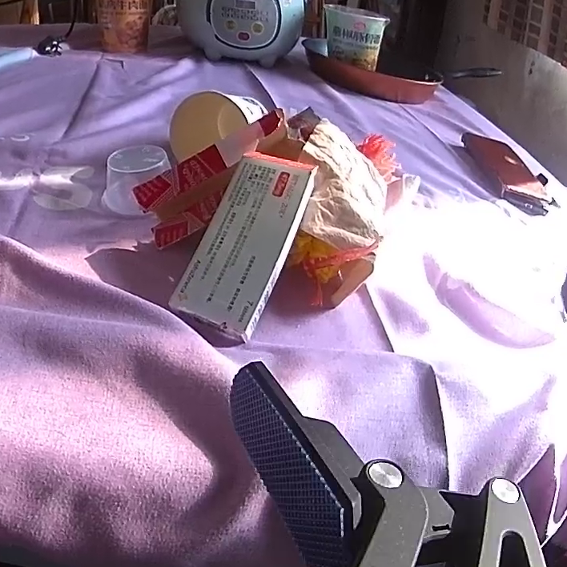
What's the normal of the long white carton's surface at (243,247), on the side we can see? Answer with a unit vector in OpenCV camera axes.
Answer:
(-0.06, -0.43, -0.90)
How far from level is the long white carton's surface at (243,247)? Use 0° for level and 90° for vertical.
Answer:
32 deg
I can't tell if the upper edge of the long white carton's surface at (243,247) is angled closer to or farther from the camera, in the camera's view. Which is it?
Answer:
farther
